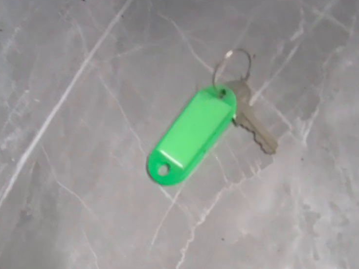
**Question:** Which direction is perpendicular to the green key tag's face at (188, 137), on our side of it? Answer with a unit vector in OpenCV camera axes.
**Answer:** (-0.23, -0.48, -0.85)

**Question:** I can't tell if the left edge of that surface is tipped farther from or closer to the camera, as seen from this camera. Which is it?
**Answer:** Farther from the camera

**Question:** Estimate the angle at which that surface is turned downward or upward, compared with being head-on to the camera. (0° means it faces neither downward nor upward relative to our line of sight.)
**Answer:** 29° upward

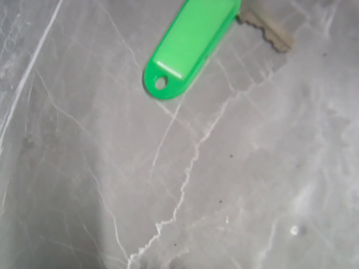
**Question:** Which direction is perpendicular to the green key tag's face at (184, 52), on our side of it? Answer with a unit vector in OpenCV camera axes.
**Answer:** (-0.17, -0.26, -0.95)

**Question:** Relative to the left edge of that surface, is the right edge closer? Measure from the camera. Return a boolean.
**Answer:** True

